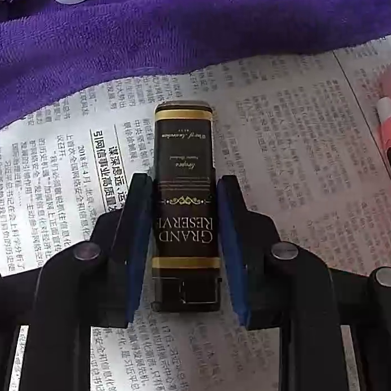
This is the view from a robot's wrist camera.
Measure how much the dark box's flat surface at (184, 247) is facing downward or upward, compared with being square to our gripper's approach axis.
41° up
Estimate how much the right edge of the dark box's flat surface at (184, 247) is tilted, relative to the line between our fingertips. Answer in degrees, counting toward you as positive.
-1
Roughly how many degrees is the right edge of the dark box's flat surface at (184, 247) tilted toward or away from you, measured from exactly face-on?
2° away
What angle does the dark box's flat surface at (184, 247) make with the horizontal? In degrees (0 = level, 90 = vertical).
4°
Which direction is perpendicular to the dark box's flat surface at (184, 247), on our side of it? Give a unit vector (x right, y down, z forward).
(0.06, -0.16, -0.98)
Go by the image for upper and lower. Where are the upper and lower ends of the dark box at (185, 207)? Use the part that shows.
(182, 101) and (187, 312)
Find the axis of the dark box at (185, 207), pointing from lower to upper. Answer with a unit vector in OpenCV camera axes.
(-0.03, -0.98, 0.19)
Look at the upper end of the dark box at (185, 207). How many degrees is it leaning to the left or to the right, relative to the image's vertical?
1° left
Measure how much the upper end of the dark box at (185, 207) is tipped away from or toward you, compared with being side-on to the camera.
10° away
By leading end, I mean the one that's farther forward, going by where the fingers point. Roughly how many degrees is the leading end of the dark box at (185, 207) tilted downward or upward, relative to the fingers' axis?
47° up
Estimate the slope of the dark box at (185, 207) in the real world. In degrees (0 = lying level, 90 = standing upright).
1°
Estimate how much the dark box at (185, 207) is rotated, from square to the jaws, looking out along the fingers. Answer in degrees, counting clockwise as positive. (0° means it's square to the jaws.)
-2
